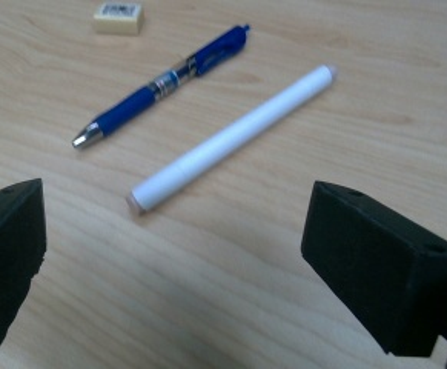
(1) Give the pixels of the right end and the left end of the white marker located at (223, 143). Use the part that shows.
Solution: (335, 69) and (130, 206)
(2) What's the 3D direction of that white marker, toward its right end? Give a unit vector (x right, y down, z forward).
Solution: (0.69, -0.52, 0.50)
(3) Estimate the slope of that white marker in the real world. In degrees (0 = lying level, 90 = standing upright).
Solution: 1°
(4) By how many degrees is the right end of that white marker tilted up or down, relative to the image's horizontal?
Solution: up by 34°
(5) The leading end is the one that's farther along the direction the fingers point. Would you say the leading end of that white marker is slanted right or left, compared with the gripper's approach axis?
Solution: right
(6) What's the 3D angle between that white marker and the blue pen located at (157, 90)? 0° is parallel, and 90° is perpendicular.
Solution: 5°
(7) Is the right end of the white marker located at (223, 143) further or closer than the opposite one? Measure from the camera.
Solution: further
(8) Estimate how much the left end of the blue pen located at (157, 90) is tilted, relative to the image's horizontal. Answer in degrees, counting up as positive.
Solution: -33
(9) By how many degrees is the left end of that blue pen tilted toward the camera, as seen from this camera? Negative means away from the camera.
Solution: 35
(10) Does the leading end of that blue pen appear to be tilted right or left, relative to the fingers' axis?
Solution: right
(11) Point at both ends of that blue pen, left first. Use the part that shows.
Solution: (73, 145) and (250, 28)
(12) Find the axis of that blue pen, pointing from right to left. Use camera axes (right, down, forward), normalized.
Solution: (-0.64, 0.58, -0.51)
